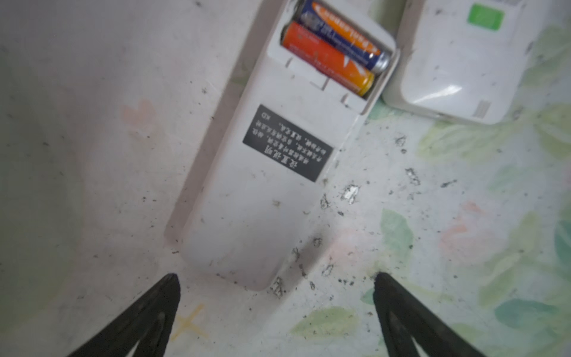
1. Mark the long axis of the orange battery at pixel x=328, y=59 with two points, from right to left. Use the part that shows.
x=369, y=88 and x=284, y=29
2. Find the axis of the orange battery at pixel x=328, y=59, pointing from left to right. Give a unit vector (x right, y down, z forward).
(0.87, 0.47, 0.17)
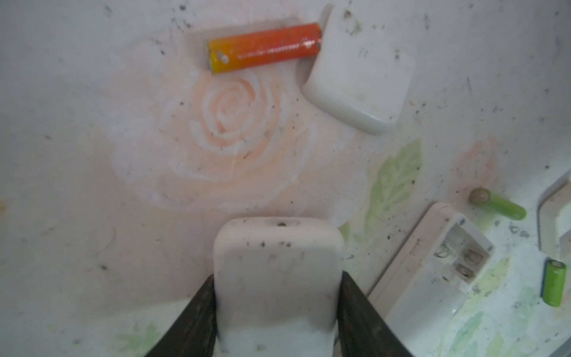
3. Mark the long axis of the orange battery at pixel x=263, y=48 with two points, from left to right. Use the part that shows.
x=206, y=58 and x=321, y=38
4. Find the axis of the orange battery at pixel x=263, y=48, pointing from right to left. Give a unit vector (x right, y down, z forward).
(-0.93, 0.28, -0.23)
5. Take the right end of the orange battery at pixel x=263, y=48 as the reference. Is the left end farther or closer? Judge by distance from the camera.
closer
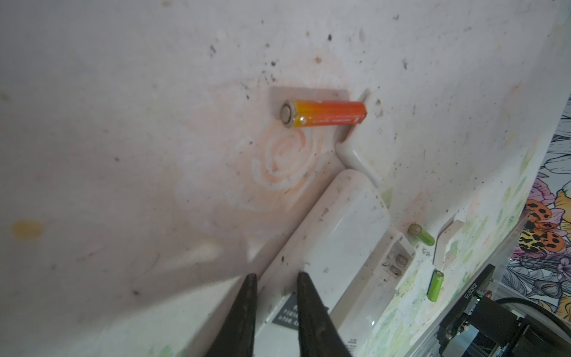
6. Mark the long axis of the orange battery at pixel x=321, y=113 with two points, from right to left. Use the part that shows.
x=366, y=112 and x=280, y=114
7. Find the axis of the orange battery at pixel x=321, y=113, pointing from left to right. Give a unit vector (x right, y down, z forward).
(0.85, -0.17, 0.49)
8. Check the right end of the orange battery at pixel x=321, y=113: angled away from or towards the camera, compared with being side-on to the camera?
away
